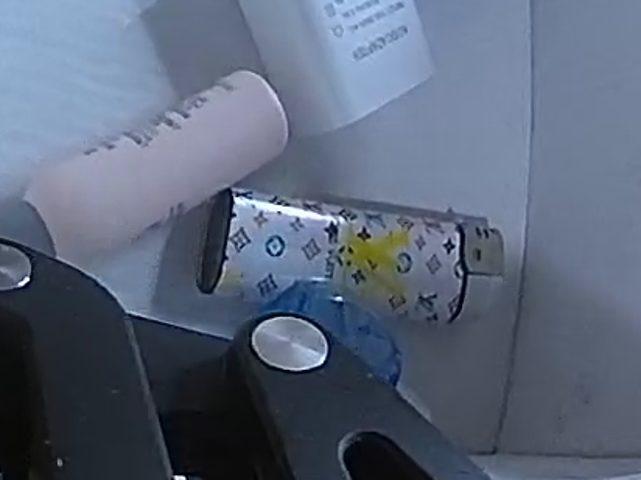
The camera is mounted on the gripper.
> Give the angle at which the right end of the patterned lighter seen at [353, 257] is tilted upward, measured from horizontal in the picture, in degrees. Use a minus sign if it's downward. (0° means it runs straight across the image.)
-10
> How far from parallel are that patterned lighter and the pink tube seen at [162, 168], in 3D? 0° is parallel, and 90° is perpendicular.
41 degrees
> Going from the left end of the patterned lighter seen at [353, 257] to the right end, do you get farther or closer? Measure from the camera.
Farther
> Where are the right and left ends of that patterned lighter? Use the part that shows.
[502, 280] and [202, 228]
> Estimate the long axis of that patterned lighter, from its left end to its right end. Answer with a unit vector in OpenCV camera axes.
x=0.82, y=0.19, z=0.54
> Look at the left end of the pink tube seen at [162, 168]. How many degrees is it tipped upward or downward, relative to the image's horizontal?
30 degrees down
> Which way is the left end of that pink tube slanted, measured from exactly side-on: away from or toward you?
Toward
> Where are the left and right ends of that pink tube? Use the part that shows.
[42, 235] and [278, 95]
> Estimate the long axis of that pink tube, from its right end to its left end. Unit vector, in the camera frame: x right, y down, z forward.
x=-0.73, y=0.50, z=-0.46
